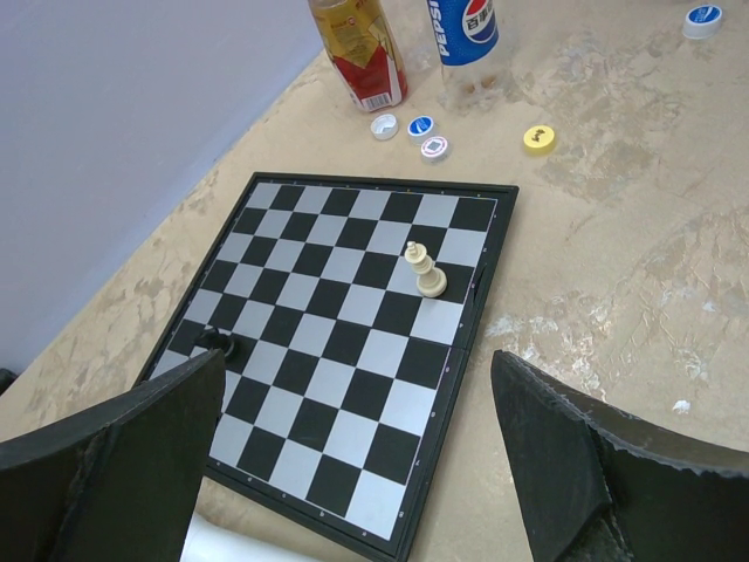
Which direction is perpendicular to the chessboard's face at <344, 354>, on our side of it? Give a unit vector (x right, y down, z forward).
(-0.36, -0.48, -0.80)
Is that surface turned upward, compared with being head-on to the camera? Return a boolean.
true
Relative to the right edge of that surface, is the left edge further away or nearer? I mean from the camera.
further away
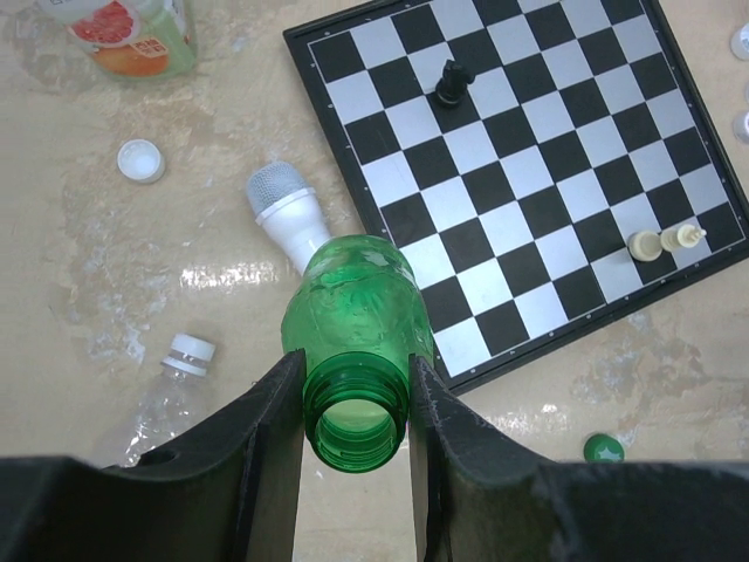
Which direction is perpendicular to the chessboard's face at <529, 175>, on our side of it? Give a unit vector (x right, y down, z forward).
(0.09, -0.08, -0.99)
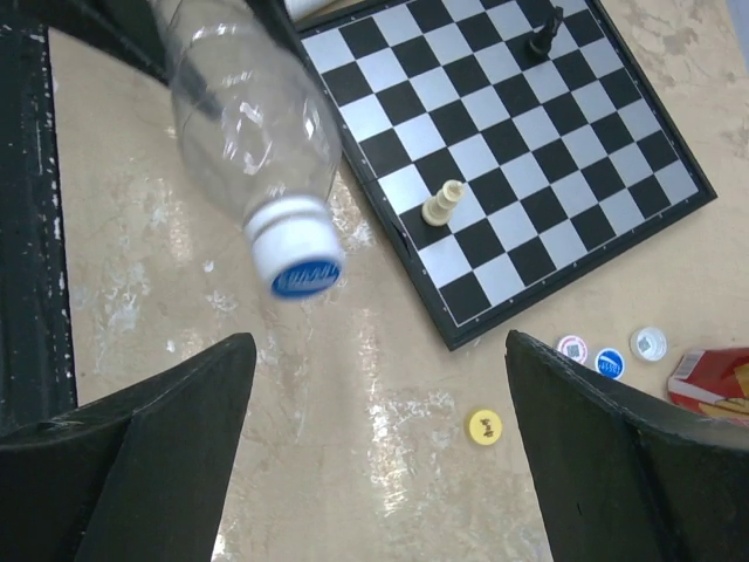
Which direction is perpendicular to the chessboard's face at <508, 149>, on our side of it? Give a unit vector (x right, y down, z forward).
(0.14, -0.18, -0.97)
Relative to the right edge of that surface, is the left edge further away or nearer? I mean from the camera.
nearer
